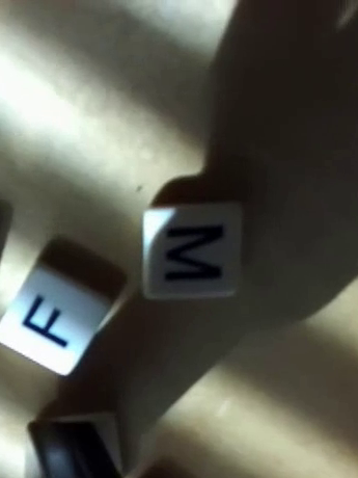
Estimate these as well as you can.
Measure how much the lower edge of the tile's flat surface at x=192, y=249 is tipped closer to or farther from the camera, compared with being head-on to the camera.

11° farther

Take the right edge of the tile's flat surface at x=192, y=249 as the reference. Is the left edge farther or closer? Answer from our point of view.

Closer

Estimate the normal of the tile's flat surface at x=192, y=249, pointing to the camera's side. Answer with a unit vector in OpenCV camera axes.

(0.19, 0.16, -0.97)

